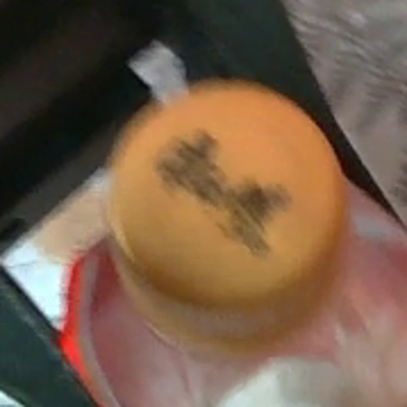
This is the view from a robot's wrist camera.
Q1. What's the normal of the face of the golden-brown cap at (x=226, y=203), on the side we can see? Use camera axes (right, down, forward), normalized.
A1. (-0.01, -0.28, -0.96)

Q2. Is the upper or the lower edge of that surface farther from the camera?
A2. The upper edge.

